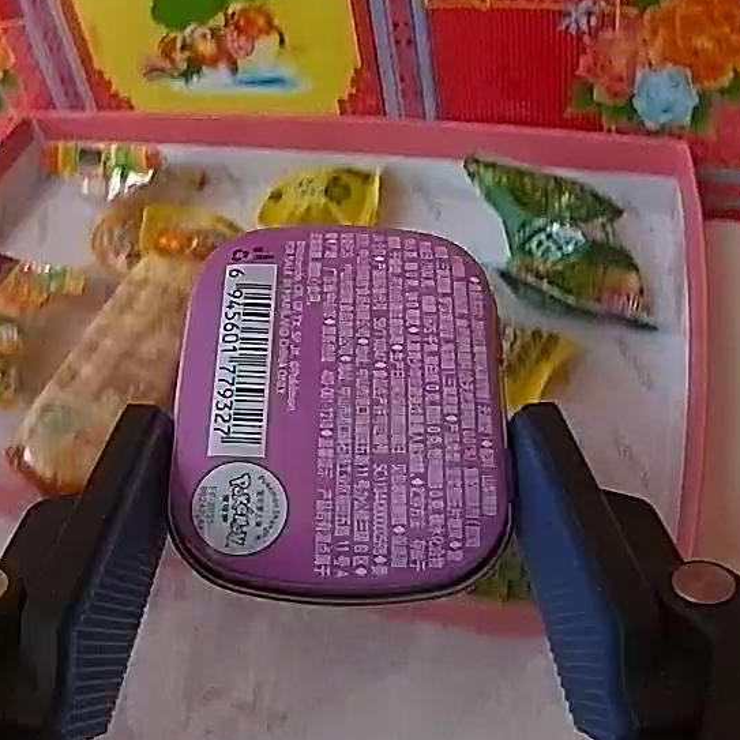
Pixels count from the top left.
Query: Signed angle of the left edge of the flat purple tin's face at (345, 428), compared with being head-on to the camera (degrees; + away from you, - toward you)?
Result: -2
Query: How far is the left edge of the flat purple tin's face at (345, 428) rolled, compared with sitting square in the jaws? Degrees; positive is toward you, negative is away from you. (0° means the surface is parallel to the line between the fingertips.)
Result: 2
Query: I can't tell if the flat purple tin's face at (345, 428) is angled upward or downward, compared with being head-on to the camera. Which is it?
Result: Upward.
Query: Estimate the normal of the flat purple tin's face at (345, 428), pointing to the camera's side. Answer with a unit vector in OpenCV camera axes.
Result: [0.05, -0.43, -0.90]
